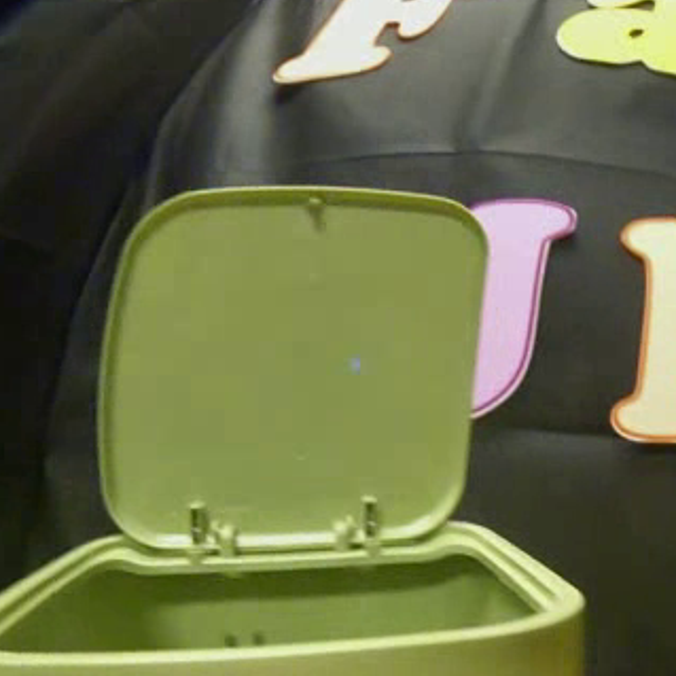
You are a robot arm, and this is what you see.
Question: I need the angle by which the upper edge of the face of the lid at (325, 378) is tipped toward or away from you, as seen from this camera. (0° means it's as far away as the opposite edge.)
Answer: 0 deg

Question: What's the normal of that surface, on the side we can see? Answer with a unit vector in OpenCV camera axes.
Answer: [-0.01, -0.07, -1.00]

